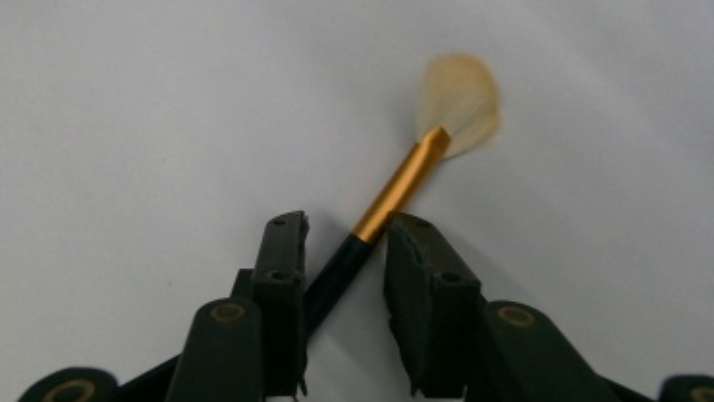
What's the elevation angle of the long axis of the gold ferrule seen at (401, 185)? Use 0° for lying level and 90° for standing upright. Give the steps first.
Ends: upper (445, 130); lower (359, 238)
Axis, lower to upper (right, down, forward): x=0.61, y=-0.79, z=0.07
Up: x=0.01, y=-0.18, z=-0.98
Result: 4 deg
